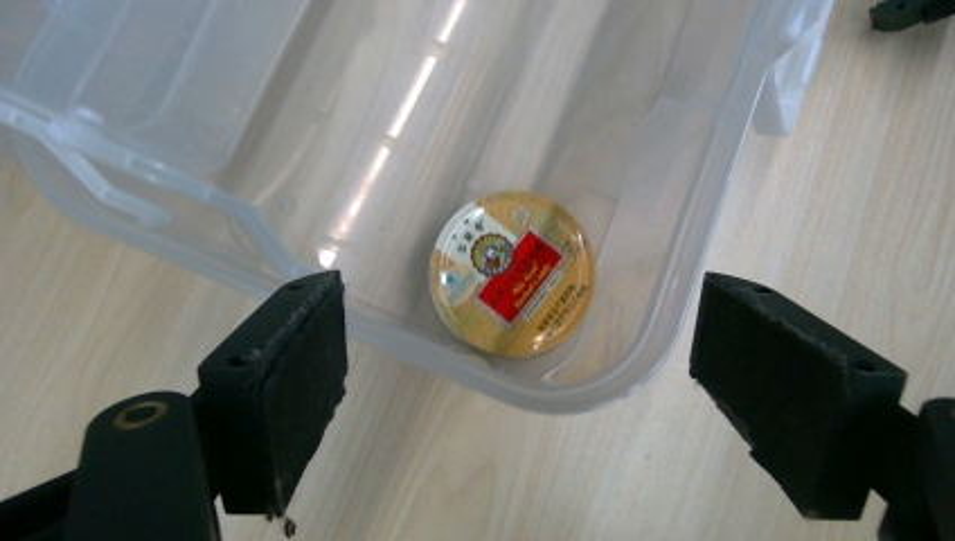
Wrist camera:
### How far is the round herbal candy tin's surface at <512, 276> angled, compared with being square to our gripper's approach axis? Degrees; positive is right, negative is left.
2

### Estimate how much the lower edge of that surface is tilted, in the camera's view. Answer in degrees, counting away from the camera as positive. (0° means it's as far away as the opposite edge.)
-6

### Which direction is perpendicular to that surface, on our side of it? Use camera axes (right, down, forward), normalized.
[0.03, -0.12, -0.99]

